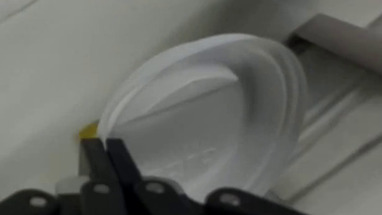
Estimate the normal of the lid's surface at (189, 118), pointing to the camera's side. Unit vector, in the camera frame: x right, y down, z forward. (0.57, 0.46, -0.68)
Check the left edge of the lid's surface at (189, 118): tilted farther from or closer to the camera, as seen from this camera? Closer.
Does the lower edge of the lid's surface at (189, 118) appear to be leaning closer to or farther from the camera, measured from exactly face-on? Farther.
